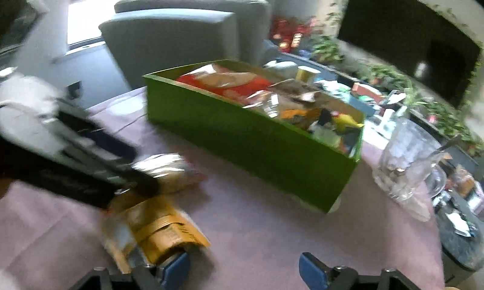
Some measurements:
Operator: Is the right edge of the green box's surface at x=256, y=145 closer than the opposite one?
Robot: yes
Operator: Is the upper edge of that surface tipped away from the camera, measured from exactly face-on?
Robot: no
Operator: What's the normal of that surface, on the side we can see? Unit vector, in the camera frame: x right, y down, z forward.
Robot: x=-0.51, y=0.36, z=-0.78
